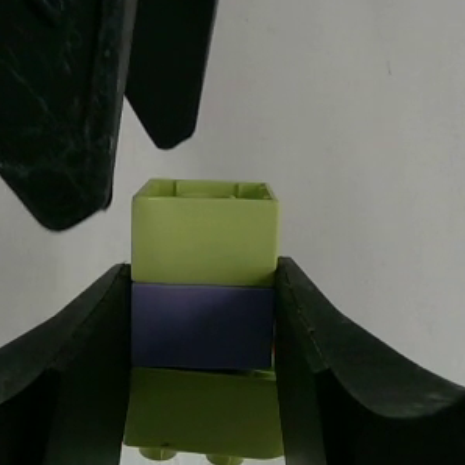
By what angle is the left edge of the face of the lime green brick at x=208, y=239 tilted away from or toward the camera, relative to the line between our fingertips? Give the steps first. Normal (right, down, forward): (0.01, 0.21, -0.98)
Line between the fingertips: (1.00, -0.01, 0.00)
Result: 0°.
